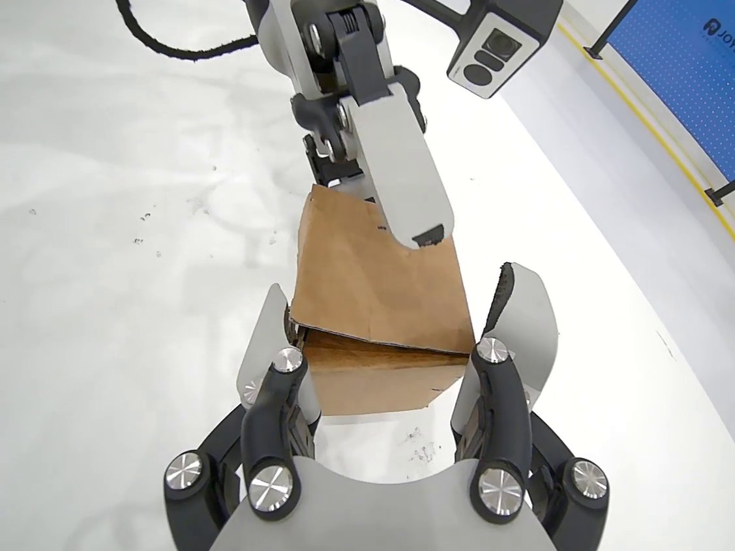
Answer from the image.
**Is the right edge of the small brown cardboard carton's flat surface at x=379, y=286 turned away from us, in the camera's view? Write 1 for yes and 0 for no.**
1

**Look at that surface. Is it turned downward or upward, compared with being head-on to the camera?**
up

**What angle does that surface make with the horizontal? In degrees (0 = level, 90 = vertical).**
9°

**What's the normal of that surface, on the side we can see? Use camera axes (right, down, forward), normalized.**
x=0.27, y=-0.52, z=-0.81

